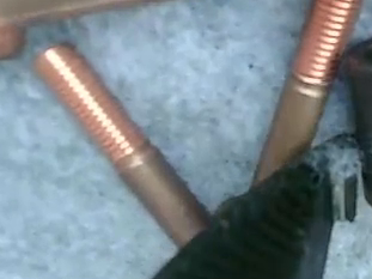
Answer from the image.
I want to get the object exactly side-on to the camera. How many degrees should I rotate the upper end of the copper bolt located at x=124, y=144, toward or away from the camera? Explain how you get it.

Ends: upper x=49, y=48; lower x=196, y=235
Axis, lower to upper (right, down, forward): x=-0.58, y=-0.80, z=-0.18
Result: Turn it 8° away from the camera.

